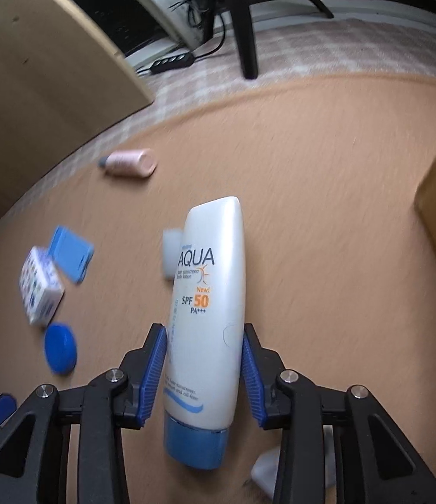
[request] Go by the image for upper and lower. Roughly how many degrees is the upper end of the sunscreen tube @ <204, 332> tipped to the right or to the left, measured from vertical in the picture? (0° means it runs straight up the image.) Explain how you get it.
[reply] Ends: upper <214, 195>; lower <192, 468>
Result: 5 degrees right
